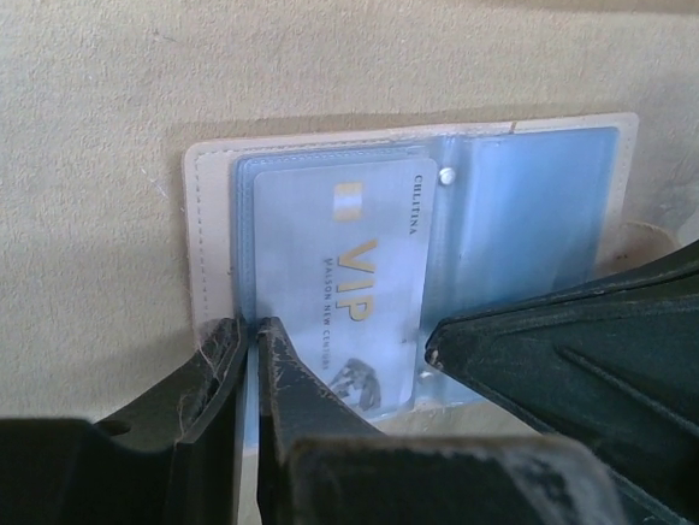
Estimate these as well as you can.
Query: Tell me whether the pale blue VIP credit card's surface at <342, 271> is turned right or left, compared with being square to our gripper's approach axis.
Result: right
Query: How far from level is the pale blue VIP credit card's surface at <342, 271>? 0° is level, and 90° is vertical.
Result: 3°
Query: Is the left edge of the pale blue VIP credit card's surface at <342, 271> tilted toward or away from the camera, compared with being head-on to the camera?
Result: toward
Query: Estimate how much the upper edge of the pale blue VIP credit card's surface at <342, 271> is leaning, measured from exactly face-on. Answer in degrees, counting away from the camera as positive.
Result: -19
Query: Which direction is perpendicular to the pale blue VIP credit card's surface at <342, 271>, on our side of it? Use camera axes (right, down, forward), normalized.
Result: [0.42, 0.29, -0.86]
